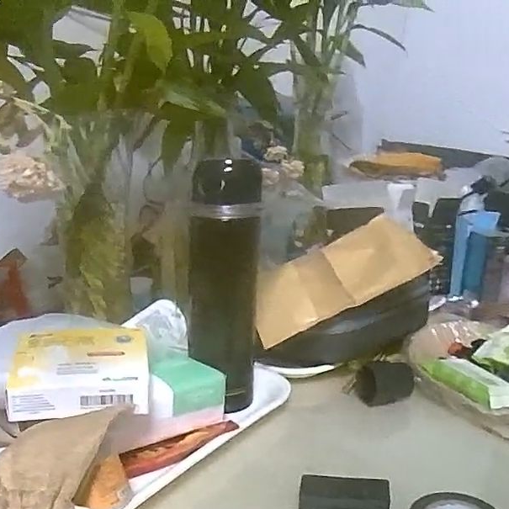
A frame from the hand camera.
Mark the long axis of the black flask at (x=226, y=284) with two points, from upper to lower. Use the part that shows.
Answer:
(x=225, y=158) and (x=232, y=411)
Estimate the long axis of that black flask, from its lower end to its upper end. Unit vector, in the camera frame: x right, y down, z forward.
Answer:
[-0.02, -0.98, -0.19]
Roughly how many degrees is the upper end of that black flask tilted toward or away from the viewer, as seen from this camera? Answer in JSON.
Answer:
{"direction": "toward", "degrees": 14}
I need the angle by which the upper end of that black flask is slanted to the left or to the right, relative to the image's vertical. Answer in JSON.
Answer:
{"direction": "left", "degrees": 2}
